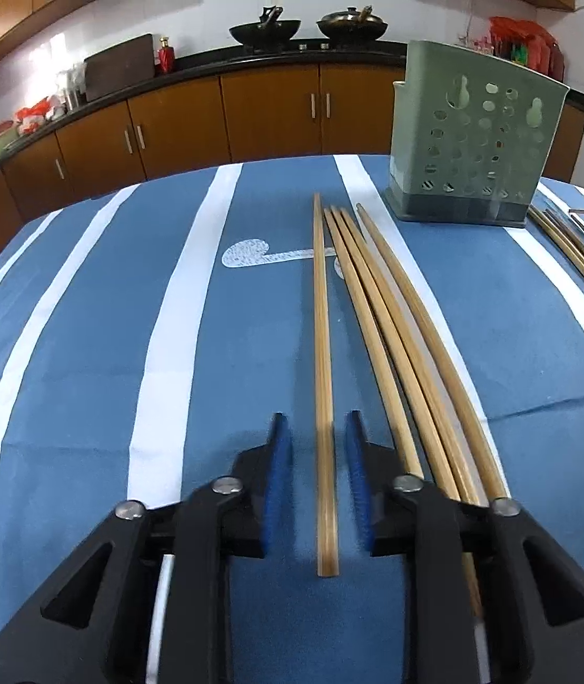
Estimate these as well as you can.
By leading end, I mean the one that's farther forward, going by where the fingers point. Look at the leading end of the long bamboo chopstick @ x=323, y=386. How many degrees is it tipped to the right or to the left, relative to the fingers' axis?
left by 1°
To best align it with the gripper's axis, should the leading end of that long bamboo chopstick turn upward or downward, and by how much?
turn it down by 36°
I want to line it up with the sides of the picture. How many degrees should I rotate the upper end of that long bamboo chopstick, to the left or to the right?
turn it right by 2°
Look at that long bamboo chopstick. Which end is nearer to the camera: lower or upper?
lower
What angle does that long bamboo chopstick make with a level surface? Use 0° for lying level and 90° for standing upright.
1°
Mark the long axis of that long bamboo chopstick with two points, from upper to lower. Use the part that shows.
x=317, y=193 and x=328, y=576
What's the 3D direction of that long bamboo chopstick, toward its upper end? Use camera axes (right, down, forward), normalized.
[0.03, -0.78, 0.62]
